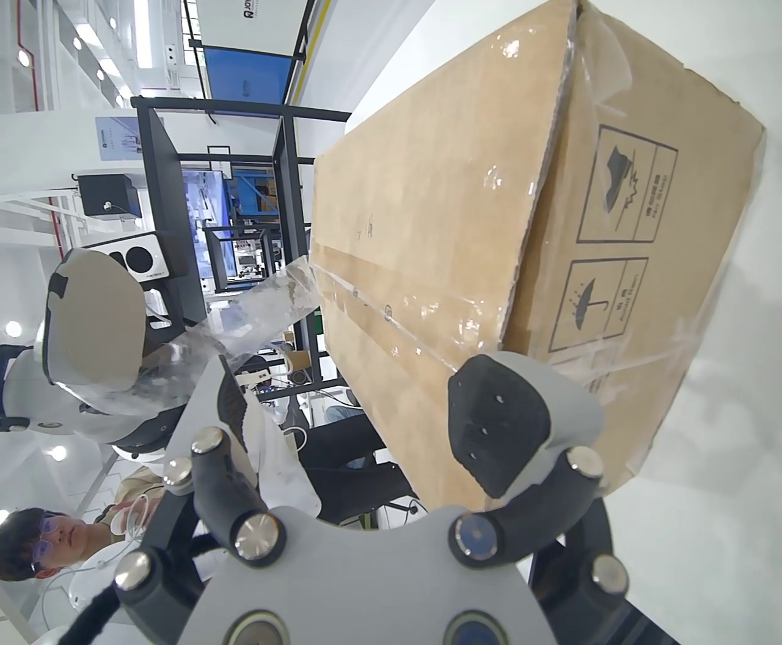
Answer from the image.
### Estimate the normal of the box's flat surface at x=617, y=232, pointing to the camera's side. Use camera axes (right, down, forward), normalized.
x=0.40, y=0.37, z=-0.84

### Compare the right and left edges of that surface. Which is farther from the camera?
right

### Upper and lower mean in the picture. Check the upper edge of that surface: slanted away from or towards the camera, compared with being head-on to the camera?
towards

